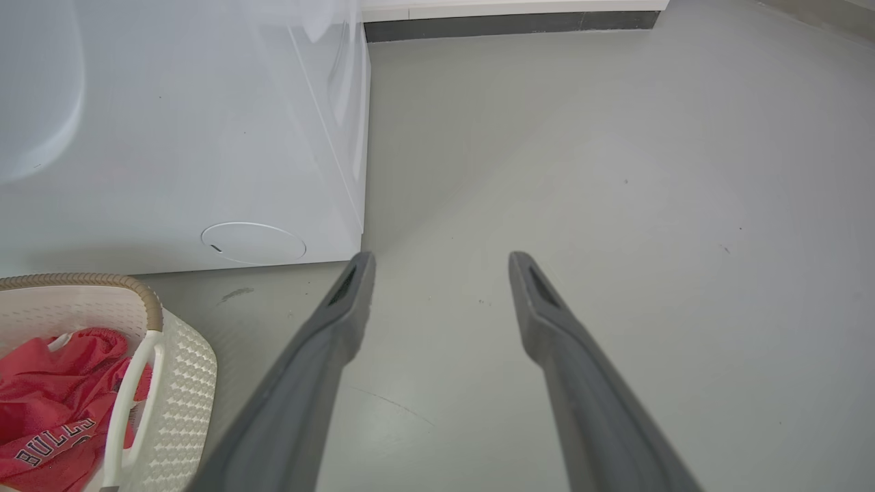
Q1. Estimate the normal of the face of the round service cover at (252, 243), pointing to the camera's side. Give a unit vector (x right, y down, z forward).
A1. [0.09, 0.88, -0.47]

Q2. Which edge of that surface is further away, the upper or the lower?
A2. Lower.

